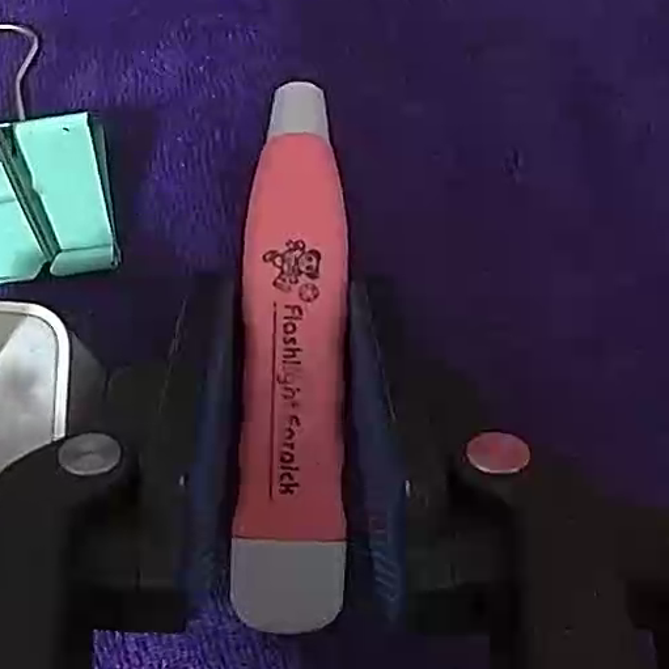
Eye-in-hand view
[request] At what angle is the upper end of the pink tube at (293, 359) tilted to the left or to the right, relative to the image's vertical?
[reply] 1 degree to the right
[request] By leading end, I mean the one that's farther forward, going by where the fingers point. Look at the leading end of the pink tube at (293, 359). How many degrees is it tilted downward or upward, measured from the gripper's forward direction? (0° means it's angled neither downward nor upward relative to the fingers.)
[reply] 45 degrees upward
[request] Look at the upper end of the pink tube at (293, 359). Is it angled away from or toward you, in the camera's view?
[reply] away from me
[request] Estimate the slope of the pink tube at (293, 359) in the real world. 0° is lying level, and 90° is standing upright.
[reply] 0 degrees
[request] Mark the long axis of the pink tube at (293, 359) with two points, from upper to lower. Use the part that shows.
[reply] (297, 83) and (288, 633)
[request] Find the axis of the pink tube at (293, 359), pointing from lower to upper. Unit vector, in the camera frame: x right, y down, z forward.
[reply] x=0.00, y=-0.98, z=0.21
